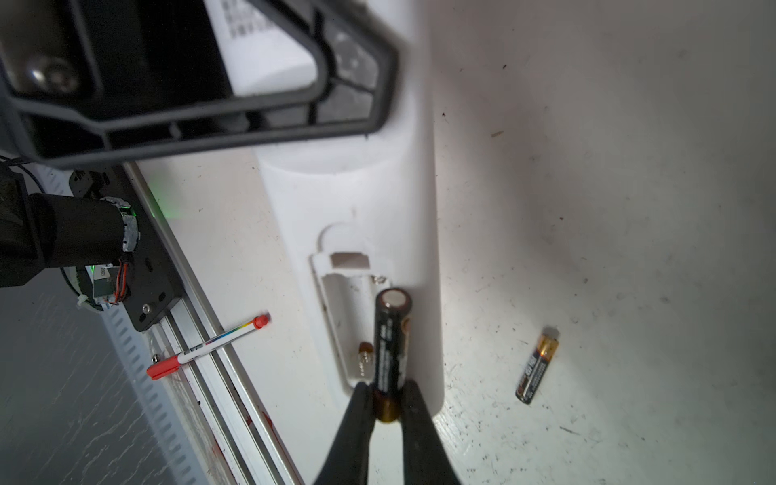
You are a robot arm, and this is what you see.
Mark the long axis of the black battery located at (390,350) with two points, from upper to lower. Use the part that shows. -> (392,287) and (387,422)
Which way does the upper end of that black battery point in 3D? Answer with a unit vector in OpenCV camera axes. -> [0.03, -0.94, -0.35]
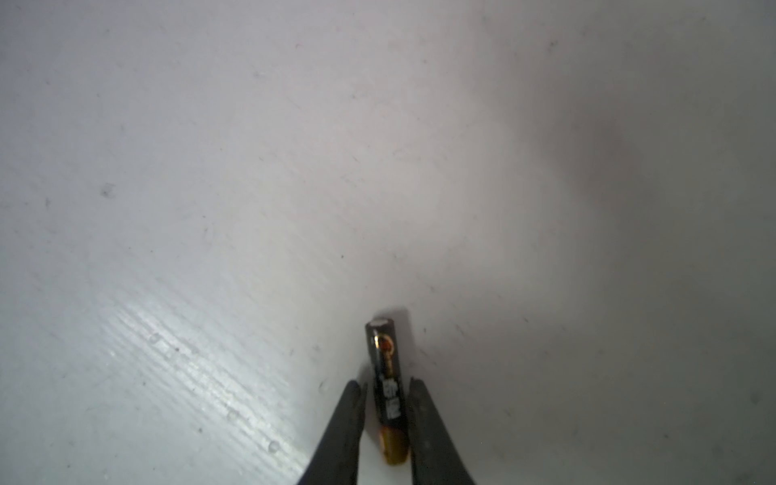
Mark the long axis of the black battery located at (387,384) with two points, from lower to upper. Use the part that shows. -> (398,464) and (379,318)
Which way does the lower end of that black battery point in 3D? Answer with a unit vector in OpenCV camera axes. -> [0.14, 0.99, 0.03]
